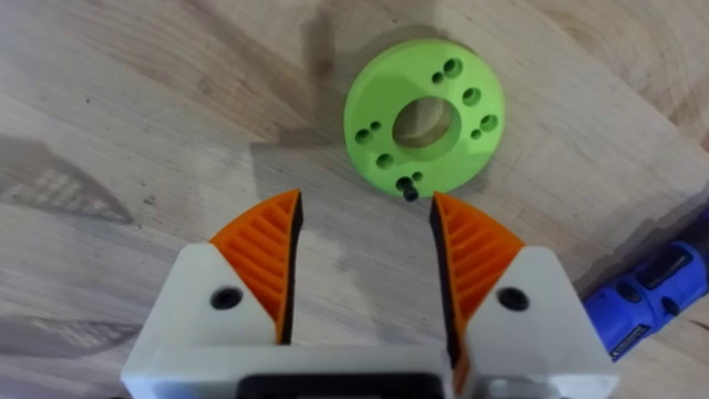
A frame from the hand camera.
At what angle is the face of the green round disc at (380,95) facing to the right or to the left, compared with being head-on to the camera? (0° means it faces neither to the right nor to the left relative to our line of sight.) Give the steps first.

Normal (right, down, forward): x=0.08, y=0.52, z=-0.85
Result: 8 degrees to the right

